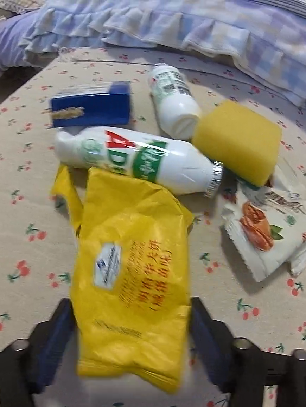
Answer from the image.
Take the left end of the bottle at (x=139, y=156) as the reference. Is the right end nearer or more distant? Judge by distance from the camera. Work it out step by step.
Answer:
Ends: right (x=220, y=179); left (x=55, y=141)
Axis, left to right (right, down, forward): x=0.96, y=0.27, z=-0.08
Result: nearer
